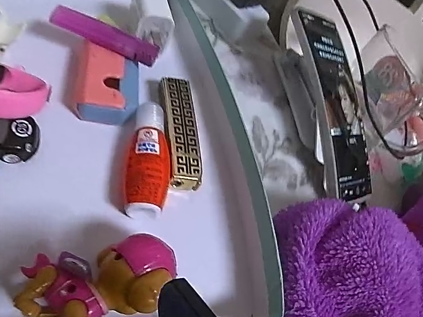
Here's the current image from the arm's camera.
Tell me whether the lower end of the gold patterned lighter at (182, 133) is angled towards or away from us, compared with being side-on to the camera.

Towards

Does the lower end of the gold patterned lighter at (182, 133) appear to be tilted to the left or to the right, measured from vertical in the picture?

Right

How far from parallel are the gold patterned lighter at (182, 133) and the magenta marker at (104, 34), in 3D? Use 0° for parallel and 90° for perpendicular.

65°

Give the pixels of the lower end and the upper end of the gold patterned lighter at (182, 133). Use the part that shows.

(189, 191) and (172, 75)

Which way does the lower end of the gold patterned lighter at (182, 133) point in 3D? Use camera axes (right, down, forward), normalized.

[0.14, 0.86, -0.49]

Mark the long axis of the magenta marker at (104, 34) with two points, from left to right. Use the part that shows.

(51, 12) and (157, 60)

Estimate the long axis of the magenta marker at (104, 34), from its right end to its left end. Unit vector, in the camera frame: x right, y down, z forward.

[-0.84, -0.49, -0.22]

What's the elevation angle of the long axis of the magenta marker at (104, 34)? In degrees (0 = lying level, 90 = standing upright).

2°

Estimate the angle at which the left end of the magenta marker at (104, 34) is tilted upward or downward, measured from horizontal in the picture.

Up by 24°

